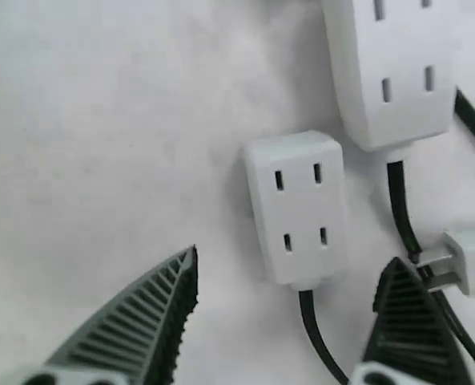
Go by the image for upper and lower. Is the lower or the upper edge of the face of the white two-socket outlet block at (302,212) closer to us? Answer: the upper edge
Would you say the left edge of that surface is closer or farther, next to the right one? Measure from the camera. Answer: closer
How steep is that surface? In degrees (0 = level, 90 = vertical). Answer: 3°
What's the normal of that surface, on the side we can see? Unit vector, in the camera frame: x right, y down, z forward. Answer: (0.08, 0.41, -0.91)
